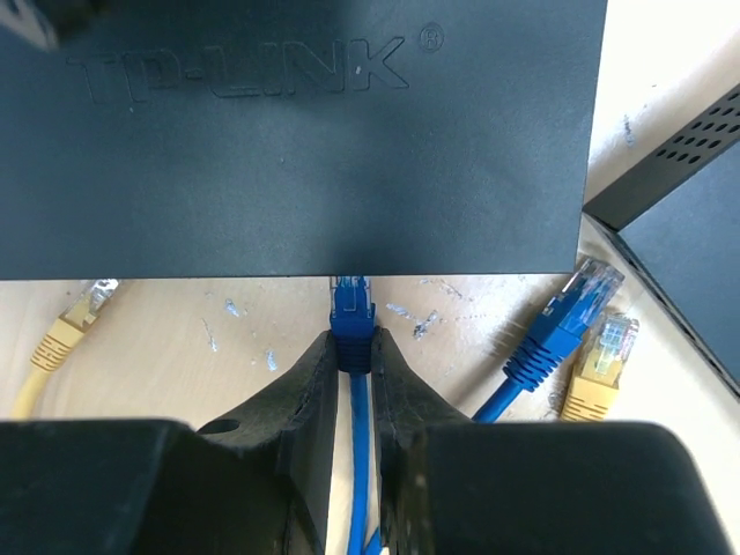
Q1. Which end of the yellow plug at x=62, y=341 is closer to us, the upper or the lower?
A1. Upper

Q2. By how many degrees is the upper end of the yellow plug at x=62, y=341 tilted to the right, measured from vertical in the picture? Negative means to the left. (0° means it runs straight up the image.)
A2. 35

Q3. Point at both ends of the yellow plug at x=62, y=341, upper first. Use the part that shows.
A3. x=108, y=274 and x=9, y=417

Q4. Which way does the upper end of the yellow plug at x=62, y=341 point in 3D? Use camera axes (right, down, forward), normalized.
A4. x=0.66, y=-0.69, z=-0.31

